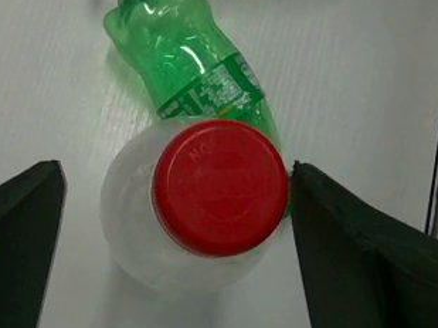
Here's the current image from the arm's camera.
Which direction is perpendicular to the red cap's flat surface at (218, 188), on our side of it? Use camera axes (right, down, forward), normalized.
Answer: (0.11, -0.14, -0.98)
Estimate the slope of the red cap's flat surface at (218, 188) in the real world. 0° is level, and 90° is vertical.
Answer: 1°.
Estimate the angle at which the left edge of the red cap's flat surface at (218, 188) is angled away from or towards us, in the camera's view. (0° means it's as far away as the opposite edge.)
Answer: 6° towards.
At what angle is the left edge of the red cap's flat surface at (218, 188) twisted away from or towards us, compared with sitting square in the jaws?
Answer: 4° towards.
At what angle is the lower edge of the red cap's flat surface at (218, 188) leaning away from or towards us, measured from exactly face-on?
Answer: 6° towards.
